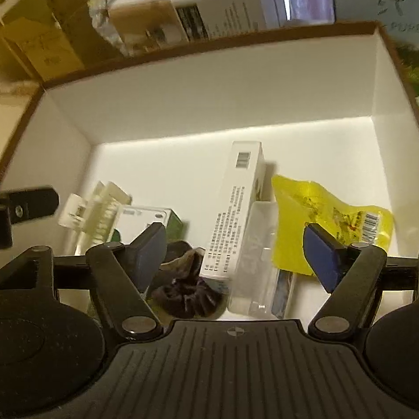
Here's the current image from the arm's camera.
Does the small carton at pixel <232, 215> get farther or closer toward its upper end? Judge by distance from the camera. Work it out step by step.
Ends: upper <252, 140>; lower <211, 289>
Axis, lower to upper (right, down, forward): (0.27, -0.85, 0.45)
Result: farther
